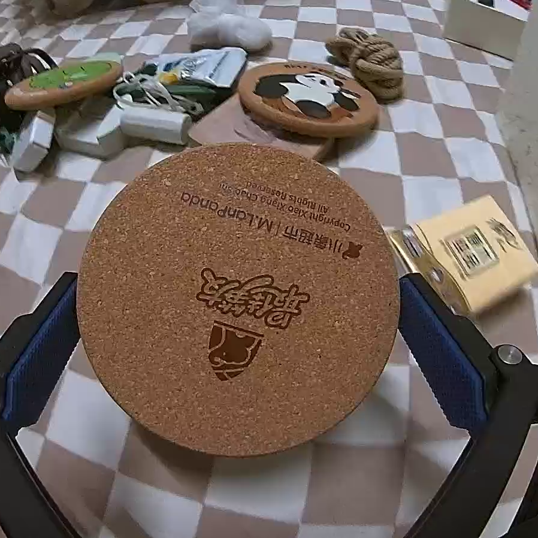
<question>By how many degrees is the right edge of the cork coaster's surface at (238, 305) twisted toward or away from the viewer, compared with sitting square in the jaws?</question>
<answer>away by 3°</answer>
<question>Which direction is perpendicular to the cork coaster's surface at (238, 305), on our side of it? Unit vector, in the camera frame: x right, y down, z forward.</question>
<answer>(0.12, -0.11, -0.99)</answer>
